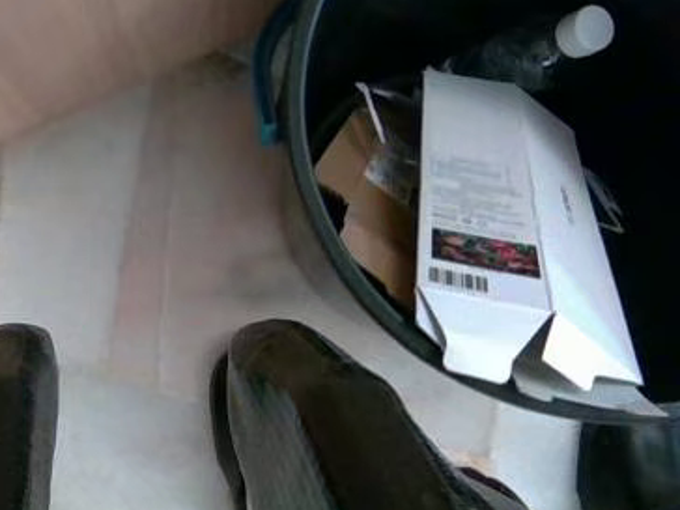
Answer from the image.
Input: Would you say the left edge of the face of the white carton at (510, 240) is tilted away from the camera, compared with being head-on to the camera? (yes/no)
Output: no
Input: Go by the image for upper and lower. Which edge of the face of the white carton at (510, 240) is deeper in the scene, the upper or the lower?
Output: upper
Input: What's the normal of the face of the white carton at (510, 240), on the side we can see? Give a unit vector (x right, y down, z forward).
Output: [0.36, -0.62, -0.70]
